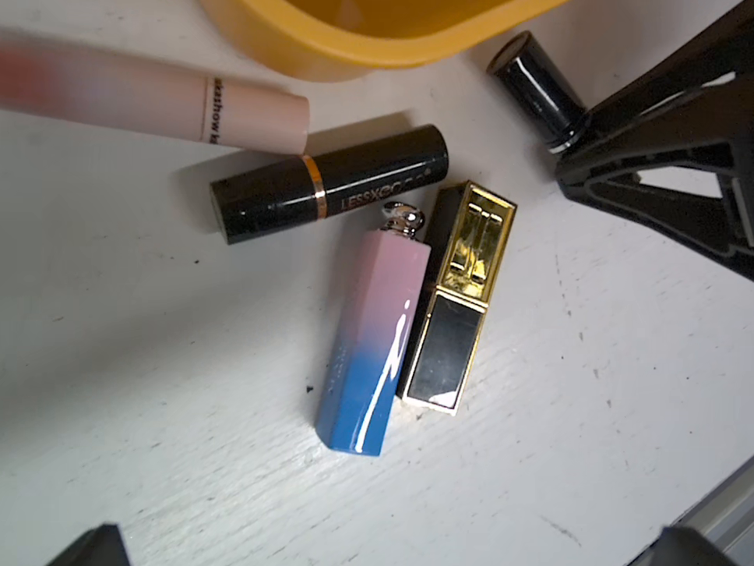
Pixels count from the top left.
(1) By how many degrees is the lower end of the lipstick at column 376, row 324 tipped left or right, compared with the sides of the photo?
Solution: 13° left
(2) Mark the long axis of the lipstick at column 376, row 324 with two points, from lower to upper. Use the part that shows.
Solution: column 345, row 453 and column 405, row 204
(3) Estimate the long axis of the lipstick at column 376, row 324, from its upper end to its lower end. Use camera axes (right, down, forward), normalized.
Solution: [-0.25, 0.97, -0.04]
